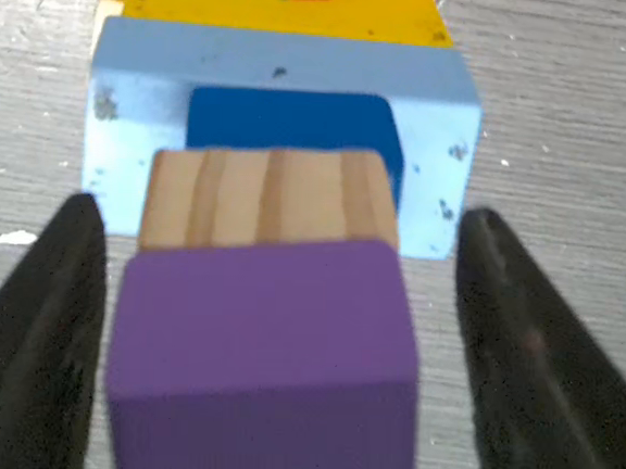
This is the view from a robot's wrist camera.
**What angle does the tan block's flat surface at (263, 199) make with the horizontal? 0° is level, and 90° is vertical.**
86°.

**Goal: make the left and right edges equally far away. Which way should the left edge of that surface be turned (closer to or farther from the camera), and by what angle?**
Turn it 4° farther from the camera.

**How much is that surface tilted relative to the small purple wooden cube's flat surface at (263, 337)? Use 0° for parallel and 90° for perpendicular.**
6°.

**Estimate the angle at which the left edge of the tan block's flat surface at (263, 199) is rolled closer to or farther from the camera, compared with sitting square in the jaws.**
3° closer to the camera.

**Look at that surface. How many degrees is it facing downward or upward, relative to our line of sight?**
50° upward.

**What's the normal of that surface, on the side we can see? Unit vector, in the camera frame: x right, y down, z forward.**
(0.07, -0.75, -0.66)

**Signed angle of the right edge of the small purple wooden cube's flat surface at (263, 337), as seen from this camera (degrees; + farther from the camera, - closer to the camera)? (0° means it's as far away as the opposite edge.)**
2

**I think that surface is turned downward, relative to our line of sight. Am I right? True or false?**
False.

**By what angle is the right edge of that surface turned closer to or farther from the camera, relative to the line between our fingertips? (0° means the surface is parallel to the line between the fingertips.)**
2° farther from the camera.

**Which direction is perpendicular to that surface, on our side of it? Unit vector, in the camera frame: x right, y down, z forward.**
(0.06, -0.67, -0.74)

